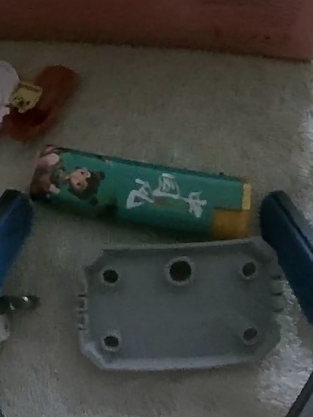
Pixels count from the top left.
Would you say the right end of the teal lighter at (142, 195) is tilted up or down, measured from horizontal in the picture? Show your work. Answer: Ends: right (251, 212); left (33, 170)
Result: down
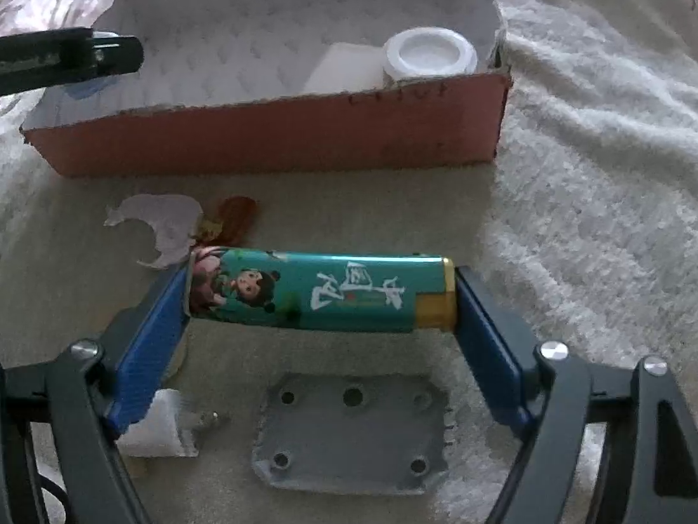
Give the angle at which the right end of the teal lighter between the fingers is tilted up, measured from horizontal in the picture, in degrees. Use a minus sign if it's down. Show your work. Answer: Ends: right (456, 296); left (187, 279)
Result: -4
